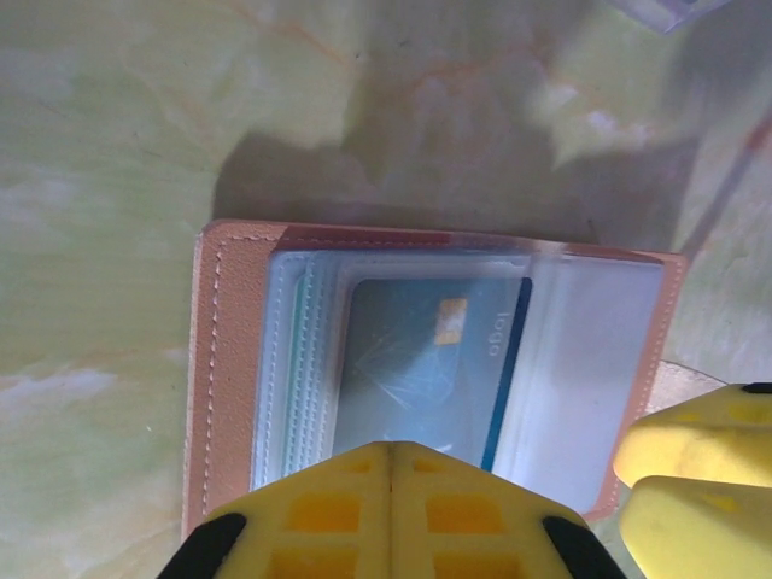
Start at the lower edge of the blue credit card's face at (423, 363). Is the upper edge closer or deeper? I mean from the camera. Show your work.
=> Normal (right, down, forward): x=0.55, y=0.27, z=-0.79
Result: closer
